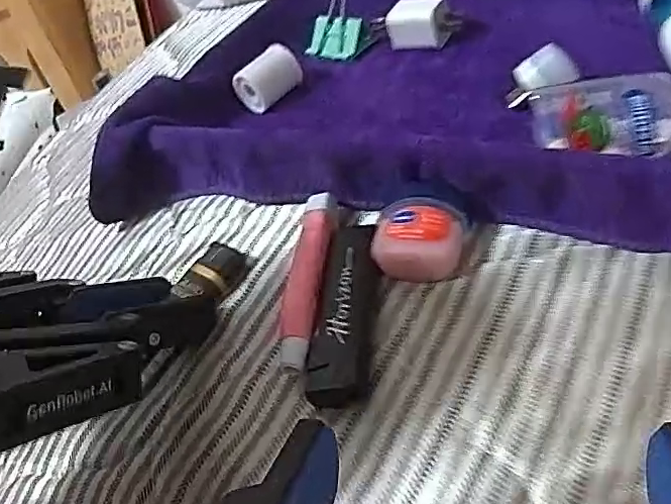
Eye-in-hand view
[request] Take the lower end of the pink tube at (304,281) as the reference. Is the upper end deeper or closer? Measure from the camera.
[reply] deeper
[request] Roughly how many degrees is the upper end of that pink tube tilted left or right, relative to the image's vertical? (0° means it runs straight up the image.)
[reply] 12 degrees right
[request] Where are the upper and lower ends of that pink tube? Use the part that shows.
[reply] (324,193) and (287,370)
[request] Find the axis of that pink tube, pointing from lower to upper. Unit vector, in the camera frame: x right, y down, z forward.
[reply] (0.14, -0.76, 0.64)
